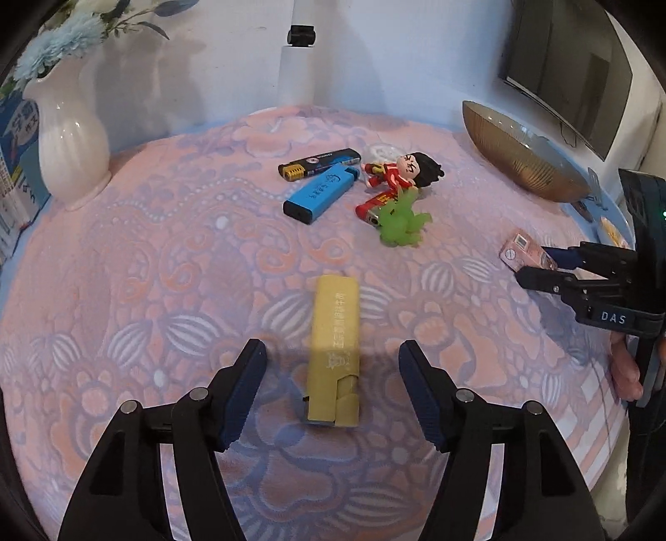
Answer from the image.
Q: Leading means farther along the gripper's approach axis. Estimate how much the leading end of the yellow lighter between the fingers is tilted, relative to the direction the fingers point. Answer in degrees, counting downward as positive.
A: -37
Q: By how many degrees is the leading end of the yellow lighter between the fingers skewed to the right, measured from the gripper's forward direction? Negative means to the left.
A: 6
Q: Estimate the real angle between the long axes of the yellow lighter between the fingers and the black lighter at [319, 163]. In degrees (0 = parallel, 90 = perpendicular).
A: 46°.
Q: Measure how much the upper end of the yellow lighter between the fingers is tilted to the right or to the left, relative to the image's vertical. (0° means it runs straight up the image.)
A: 4° right.
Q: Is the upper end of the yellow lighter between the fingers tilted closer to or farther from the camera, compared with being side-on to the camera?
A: Farther.
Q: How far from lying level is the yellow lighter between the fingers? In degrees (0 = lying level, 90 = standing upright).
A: 1°.
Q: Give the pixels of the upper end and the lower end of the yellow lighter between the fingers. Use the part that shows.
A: [340, 274] and [329, 427]
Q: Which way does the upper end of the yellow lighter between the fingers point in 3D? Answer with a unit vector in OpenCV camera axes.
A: (0.07, -0.77, 0.64)
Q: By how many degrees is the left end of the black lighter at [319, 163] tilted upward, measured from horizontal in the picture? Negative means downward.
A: -18
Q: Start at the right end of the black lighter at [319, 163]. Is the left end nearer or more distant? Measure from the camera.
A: Nearer.
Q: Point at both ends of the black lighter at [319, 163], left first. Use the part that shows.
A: [280, 177] and [359, 151]
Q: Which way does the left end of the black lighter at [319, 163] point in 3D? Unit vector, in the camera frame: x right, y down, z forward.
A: (-0.77, 0.48, -0.43)
